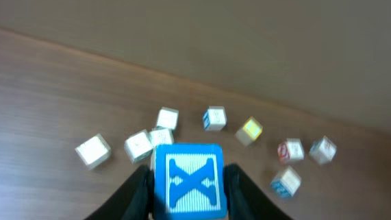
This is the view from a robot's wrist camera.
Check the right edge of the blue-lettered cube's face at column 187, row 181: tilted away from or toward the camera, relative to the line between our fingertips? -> Away
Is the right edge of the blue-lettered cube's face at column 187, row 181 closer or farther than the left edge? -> Farther
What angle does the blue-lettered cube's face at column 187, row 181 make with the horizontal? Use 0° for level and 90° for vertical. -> 6°
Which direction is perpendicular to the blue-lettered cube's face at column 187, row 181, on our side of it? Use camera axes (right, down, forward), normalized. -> [0.23, -0.41, -0.88]
